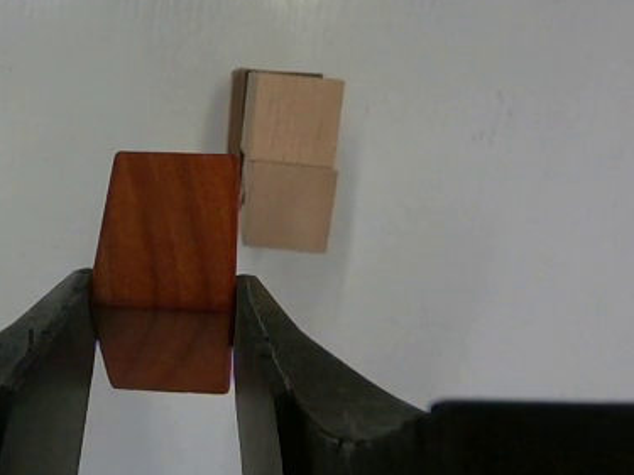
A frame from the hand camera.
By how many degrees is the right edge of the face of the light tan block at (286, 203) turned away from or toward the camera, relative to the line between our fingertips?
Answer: 0°.
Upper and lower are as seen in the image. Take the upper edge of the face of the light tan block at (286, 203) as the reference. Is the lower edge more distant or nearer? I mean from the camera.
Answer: More distant.
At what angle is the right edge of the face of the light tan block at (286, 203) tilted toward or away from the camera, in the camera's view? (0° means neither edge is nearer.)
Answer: 7° away.
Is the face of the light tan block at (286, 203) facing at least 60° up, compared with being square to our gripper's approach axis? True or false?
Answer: False.
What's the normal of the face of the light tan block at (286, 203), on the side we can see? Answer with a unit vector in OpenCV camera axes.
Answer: x=0.17, y=0.25, z=-0.95
